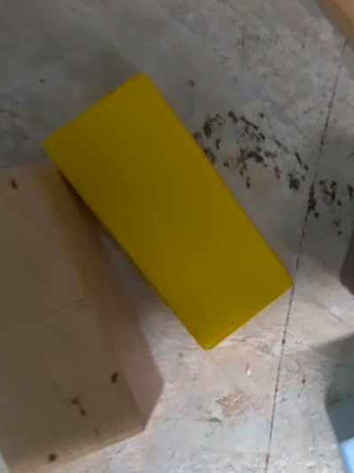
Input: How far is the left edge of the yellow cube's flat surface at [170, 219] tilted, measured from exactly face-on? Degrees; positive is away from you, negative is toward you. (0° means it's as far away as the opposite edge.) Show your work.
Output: Normal (right, down, forward): (-0.10, 0.07, -0.99)
Result: 6
